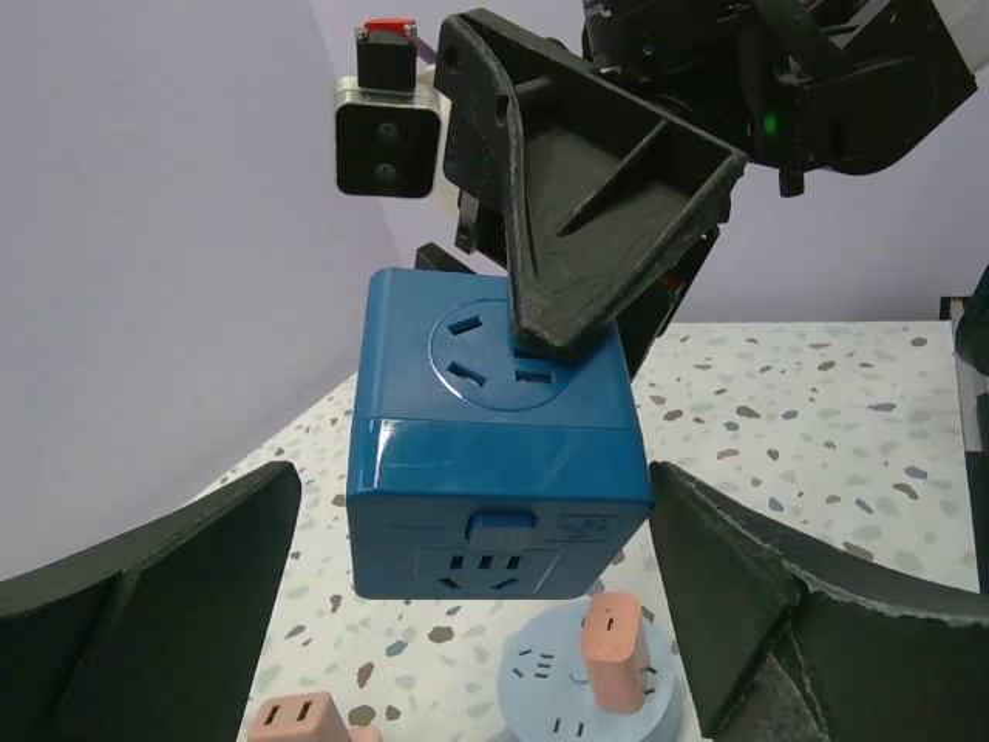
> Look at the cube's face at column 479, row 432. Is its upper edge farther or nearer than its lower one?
farther
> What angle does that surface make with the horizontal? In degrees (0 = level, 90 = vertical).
35 degrees
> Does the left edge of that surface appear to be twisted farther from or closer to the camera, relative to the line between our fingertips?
closer
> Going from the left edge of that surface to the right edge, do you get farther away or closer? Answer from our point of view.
farther away
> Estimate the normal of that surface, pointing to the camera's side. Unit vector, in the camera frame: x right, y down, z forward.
x=0.15, y=-0.59, z=-0.79
